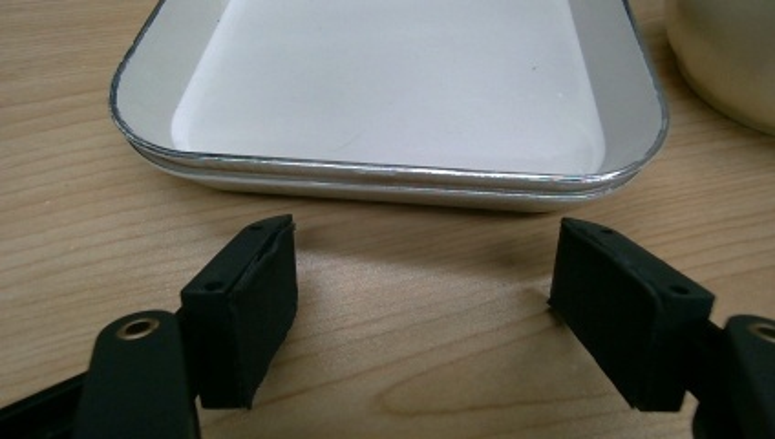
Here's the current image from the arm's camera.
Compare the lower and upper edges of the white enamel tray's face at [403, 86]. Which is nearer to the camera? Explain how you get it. Normal (right, down, forward): x=0.01, y=-0.48, z=-0.88
Result: Lower.
